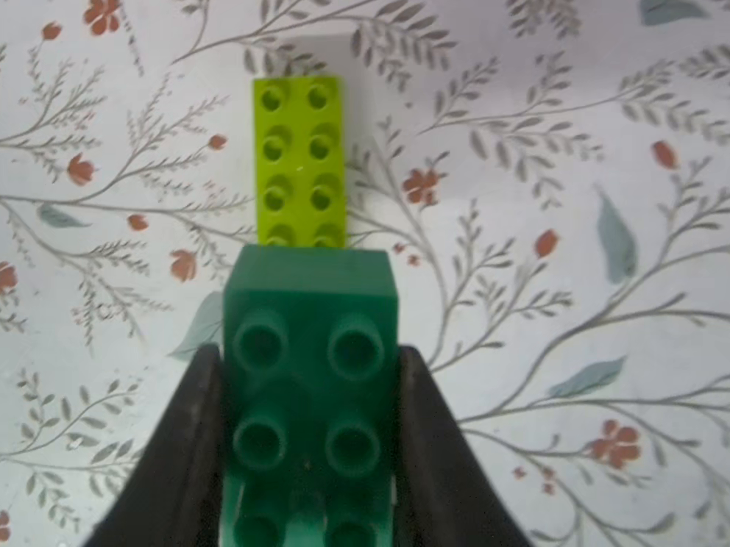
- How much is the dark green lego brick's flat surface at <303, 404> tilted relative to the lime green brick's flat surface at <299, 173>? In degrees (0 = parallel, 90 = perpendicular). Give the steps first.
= Normal (right, down, forward): x=0.09, y=0.33, z=-0.94
Other normal: x=0.02, y=0.24, z=-0.97
Result: 6°
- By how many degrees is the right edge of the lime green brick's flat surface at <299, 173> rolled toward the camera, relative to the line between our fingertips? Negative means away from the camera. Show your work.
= Normal (right, down, forward): x=0.02, y=0.24, z=-0.97
Line between the fingertips: x=0.99, y=-0.01, z=0.10
Result: 5
